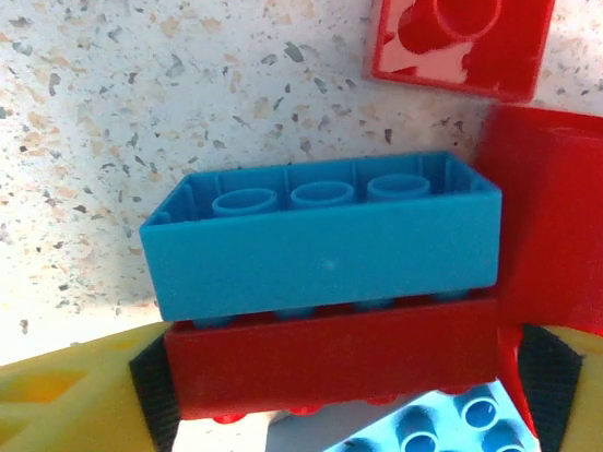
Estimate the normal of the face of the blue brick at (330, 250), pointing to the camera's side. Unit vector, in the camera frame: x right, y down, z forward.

[-0.02, 0.32, -0.95]

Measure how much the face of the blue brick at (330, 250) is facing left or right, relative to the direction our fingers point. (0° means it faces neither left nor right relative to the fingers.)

7° right

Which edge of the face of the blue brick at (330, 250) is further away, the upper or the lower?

Lower

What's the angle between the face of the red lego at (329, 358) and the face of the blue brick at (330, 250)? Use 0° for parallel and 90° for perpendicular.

0°

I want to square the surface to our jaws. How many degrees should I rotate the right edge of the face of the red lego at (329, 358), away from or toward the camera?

Turn it 6° toward the camera

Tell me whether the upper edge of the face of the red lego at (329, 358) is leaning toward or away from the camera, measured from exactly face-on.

Toward

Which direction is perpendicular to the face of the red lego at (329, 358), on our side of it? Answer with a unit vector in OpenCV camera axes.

[-0.02, 0.32, -0.95]

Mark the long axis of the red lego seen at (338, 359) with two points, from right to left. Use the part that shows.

(503, 336) and (164, 382)

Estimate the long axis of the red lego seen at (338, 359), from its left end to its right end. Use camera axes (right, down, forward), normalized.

[0.99, -0.11, -0.05]

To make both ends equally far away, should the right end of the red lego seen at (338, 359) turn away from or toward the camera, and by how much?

0°

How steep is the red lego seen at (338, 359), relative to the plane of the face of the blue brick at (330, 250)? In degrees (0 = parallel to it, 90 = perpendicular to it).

0°

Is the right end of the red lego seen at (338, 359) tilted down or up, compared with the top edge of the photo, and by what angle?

8° up

